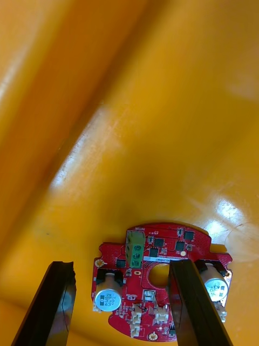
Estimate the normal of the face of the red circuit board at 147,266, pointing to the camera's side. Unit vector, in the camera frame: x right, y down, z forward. (0.02, 0.21, -0.98)
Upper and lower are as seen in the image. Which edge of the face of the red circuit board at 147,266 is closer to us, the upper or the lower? upper
